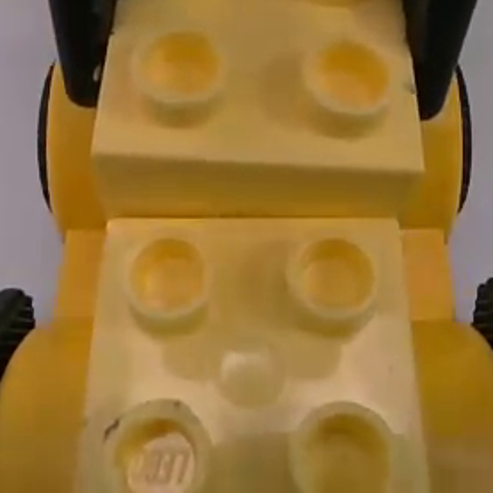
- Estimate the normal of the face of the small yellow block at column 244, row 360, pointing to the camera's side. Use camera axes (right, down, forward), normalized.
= (0.02, -0.33, -0.94)
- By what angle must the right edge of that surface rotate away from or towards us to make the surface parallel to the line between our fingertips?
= turn it 2 degrees towards us
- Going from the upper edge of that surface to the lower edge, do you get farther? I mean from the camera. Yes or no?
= no
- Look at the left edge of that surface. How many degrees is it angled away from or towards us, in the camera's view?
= 1 degree towards us
